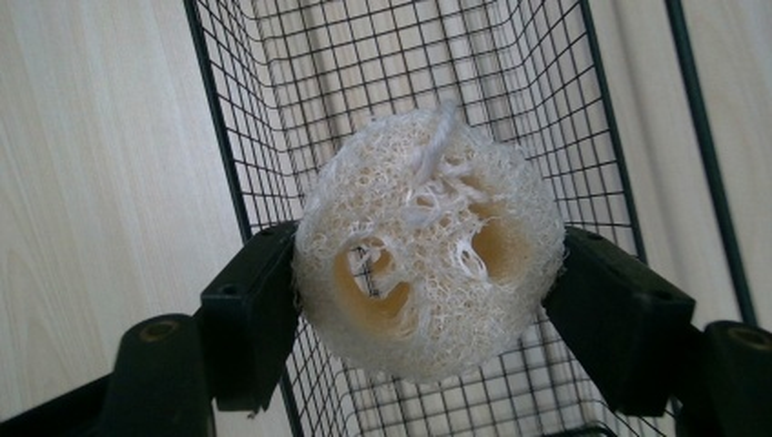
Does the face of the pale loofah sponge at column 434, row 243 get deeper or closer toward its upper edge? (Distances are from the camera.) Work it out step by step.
Normal (right, down, forward): x=0.05, y=0.15, z=-0.99
Result: Closer.
